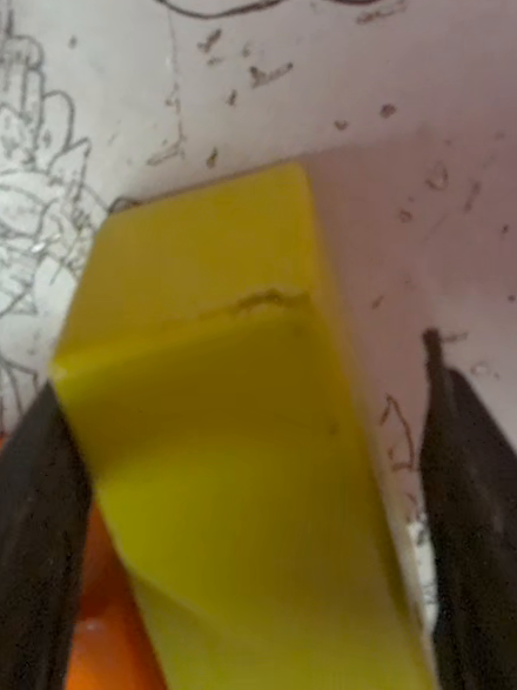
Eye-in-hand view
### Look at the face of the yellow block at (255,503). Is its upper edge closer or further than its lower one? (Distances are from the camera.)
Closer

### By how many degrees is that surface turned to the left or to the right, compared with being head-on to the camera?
1° to the left

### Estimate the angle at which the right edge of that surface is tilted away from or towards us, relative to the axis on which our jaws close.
0°

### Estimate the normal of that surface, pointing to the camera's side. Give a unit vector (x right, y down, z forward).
[-0.01, 0.59, -0.80]

